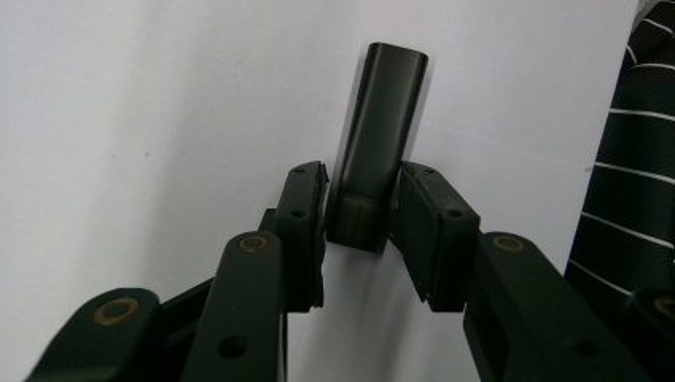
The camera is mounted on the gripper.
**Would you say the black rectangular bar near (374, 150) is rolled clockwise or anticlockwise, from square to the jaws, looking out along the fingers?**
clockwise

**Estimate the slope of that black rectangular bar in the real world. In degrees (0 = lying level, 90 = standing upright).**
4°

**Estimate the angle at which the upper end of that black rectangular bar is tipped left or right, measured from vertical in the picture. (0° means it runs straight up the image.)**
right by 13°

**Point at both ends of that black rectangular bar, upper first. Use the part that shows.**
(398, 46) and (352, 246)

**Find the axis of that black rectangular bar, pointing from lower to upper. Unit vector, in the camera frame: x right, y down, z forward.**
[0.22, -0.97, -0.09]

